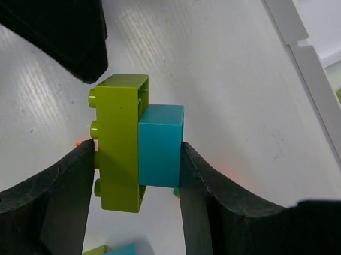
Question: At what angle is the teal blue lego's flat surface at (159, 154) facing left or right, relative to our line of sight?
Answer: 6 degrees left

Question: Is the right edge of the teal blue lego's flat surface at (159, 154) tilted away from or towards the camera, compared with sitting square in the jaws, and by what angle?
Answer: 8 degrees towards the camera

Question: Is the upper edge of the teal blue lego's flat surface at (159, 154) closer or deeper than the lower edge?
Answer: closer

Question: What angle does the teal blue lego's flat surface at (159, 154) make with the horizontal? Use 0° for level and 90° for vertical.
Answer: 14 degrees

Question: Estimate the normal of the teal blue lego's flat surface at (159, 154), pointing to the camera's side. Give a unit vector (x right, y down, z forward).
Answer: [-0.07, 0.28, -0.96]

